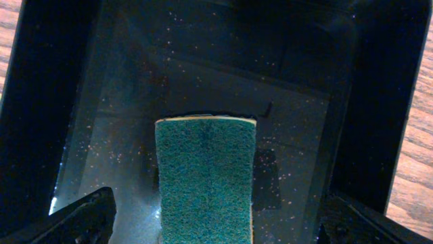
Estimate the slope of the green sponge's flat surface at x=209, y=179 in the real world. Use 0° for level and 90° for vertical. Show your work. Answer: Normal (right, down, forward): x=0.03, y=0.02, z=-1.00
Up: x=0.03, y=0.01, z=-1.00
Result: 1°
